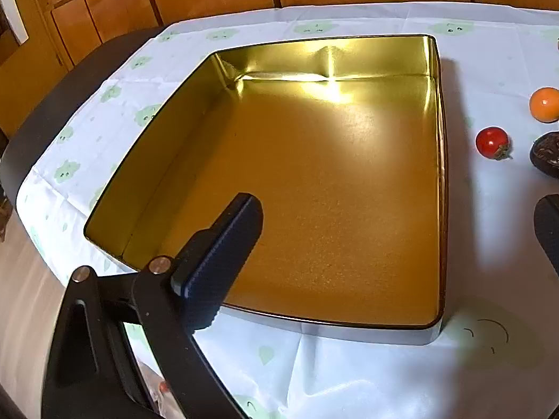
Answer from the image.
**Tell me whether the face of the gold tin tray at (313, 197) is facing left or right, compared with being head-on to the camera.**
Left

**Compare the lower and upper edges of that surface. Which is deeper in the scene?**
Upper

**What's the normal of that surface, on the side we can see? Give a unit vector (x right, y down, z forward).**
(-0.32, -0.53, -0.78)

